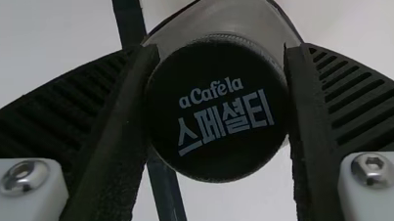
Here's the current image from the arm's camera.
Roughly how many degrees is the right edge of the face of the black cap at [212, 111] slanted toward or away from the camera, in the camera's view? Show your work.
Normal (right, down, forward): x=-0.20, y=0.33, z=-0.92
Result: toward by 10 deg
